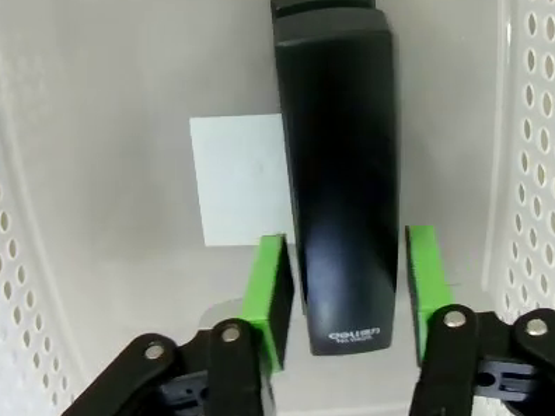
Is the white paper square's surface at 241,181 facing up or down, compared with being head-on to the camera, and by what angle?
down by 23 deg
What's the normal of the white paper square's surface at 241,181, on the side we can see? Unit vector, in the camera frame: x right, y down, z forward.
x=-0.01, y=0.43, z=-0.90
